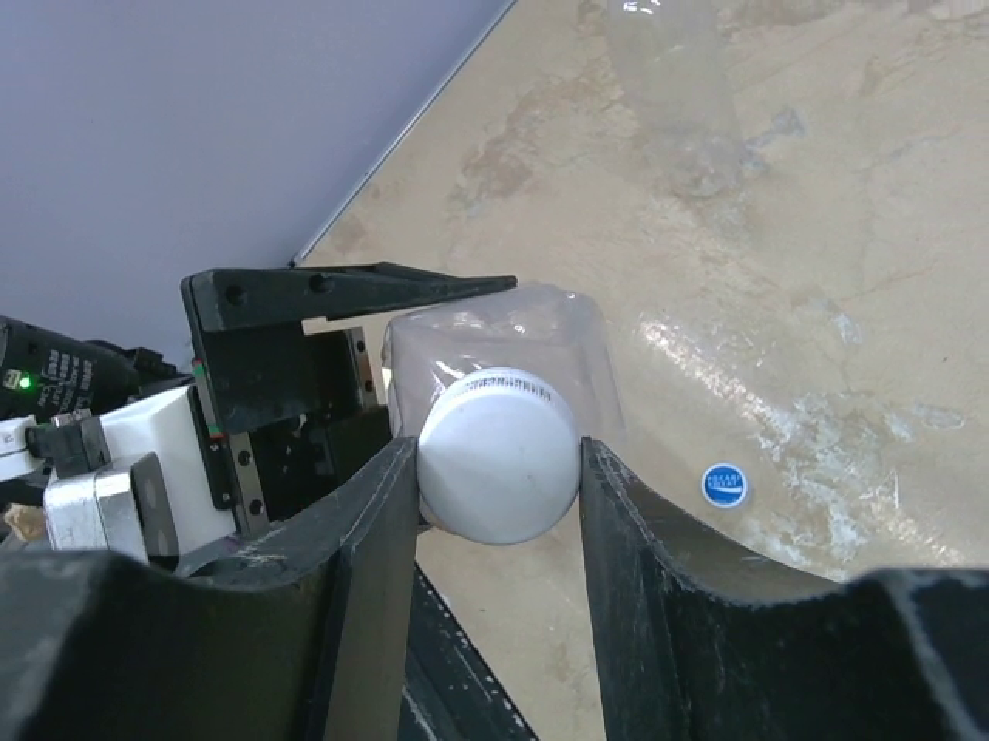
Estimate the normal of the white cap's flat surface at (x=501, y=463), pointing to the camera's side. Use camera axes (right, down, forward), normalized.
(-0.02, 0.16, -0.99)
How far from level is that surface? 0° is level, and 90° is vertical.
40 degrees
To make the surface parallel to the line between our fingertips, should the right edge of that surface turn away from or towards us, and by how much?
0 degrees
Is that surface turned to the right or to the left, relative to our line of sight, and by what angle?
1 degree left
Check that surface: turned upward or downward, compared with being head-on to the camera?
down
